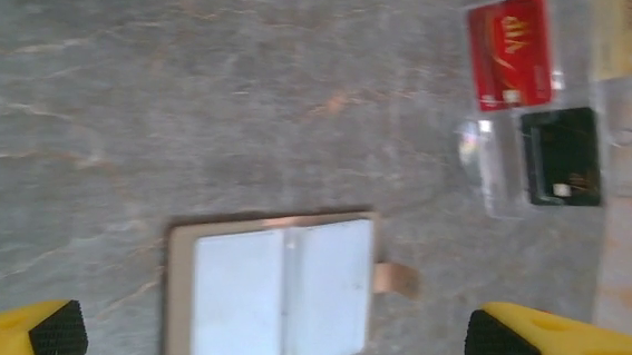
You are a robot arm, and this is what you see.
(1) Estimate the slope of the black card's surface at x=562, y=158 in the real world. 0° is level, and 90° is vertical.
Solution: 74 degrees
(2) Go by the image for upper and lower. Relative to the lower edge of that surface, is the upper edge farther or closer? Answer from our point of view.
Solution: closer
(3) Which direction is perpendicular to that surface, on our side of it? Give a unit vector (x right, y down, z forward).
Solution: (-0.50, 0.36, -0.79)
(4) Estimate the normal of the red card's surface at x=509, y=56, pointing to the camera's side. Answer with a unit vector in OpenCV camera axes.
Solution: (-0.44, 0.37, -0.82)
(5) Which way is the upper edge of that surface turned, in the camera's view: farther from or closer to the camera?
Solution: closer
